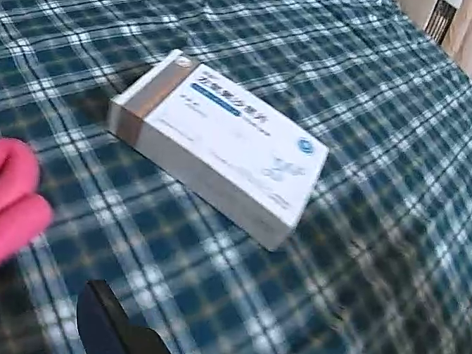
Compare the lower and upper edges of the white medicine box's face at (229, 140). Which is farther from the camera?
Upper

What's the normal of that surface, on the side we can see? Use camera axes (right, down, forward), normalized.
(0.38, -0.59, -0.71)

